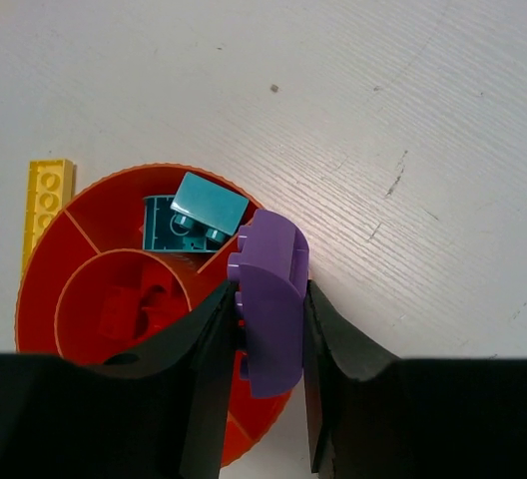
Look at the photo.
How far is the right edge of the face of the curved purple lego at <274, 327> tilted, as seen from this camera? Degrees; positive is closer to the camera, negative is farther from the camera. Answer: 1
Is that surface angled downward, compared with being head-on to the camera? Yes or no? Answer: Yes
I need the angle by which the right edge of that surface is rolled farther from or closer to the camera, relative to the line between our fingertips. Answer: Farther from the camera by 1°
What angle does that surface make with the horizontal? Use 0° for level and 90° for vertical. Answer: 37°
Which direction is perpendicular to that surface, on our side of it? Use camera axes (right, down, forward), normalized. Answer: x=-0.04, y=0.49, z=-0.87
